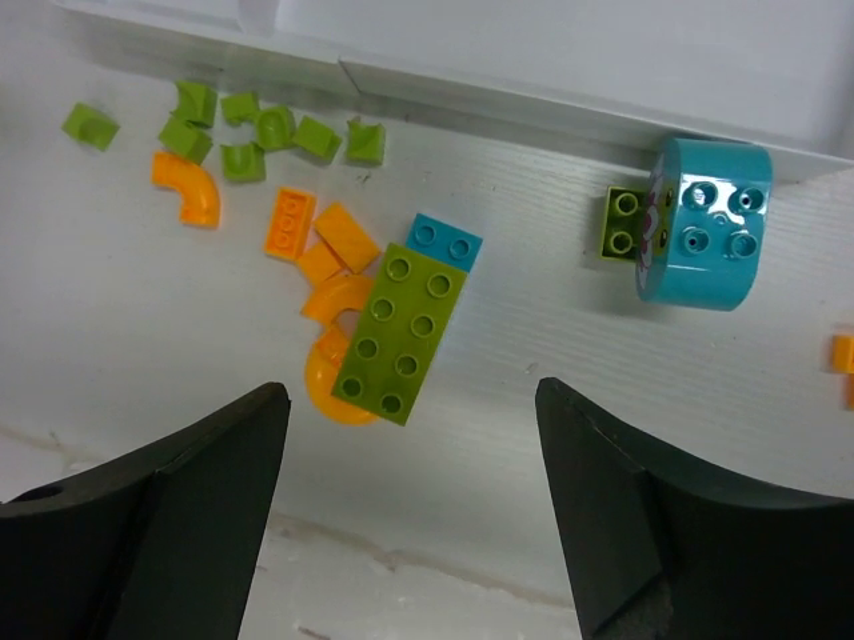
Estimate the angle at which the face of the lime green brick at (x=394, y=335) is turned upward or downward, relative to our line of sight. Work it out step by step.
Normal (right, down, forward): x=-0.05, y=0.07, z=-1.00
Result: downward by 5 degrees
